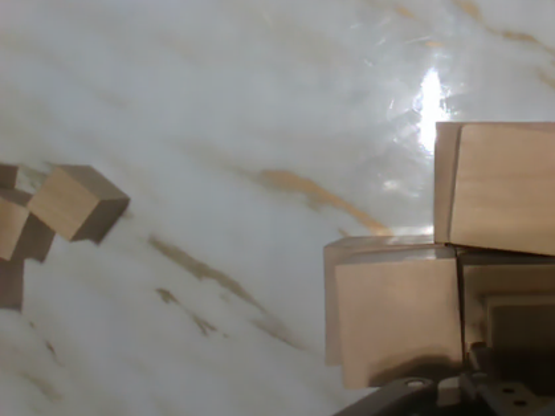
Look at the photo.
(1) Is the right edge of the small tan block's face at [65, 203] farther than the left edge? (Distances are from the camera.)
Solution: nope
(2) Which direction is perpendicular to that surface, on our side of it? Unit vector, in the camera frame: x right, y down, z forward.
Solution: x=-0.29, y=0.03, z=-0.96
